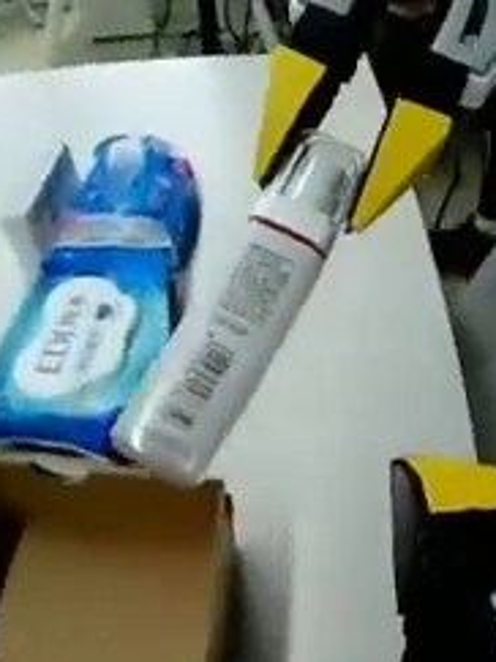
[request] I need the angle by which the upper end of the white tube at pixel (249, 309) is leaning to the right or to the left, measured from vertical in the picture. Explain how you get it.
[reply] Ends: upper (345, 140); lower (146, 472)
Result: Right by 31°.
